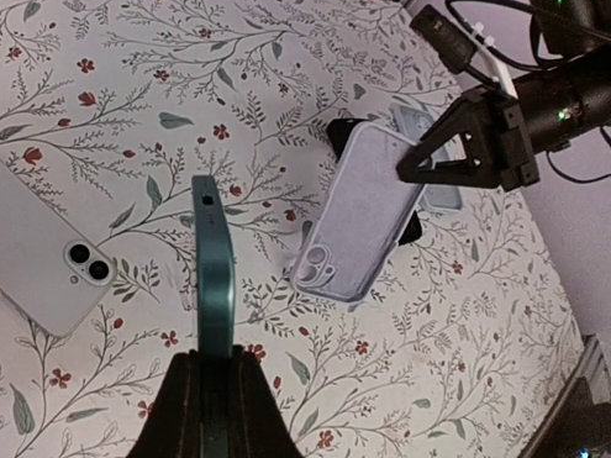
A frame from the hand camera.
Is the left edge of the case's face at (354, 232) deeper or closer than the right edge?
Closer
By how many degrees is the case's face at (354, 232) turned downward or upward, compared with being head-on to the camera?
Downward by 24 deg
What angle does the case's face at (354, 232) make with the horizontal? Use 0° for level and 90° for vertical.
47 deg
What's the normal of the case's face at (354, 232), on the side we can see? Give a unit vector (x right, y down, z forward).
x=0.24, y=0.38, z=-0.89
